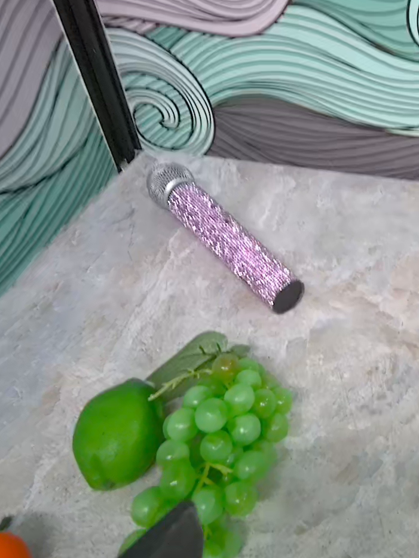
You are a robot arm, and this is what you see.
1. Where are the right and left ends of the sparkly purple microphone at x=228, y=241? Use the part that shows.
x=294, y=305 and x=152, y=167
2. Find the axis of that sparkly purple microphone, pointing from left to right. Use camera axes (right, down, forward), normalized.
x=0.50, y=0.55, z=-0.67
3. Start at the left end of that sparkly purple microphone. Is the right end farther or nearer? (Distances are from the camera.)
Nearer
